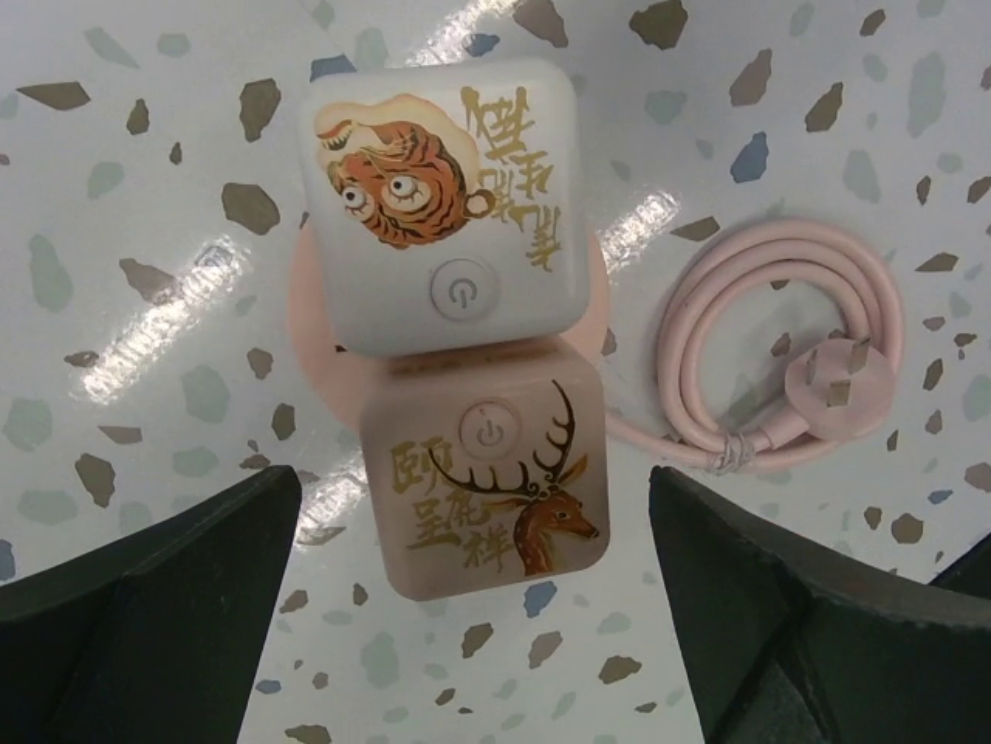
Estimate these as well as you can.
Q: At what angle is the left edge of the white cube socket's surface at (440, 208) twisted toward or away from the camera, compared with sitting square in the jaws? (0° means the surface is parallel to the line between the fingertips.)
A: 7° toward
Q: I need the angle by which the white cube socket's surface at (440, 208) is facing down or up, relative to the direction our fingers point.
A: 33° up
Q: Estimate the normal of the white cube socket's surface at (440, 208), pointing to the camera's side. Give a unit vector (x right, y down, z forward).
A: x=0.12, y=0.26, z=-0.96
